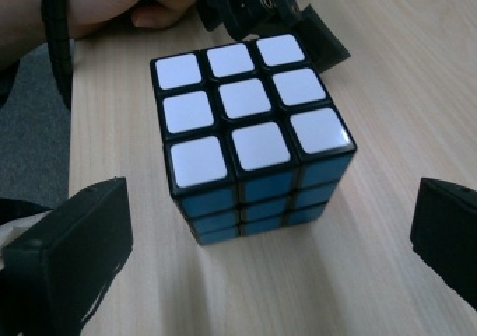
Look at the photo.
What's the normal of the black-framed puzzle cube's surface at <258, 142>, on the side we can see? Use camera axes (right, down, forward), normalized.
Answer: x=-0.04, y=-0.46, z=-0.88
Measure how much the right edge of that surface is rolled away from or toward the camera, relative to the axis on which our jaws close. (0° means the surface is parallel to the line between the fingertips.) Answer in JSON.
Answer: {"direction": "toward", "degrees": 2}
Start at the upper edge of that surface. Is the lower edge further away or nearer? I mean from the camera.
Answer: Nearer
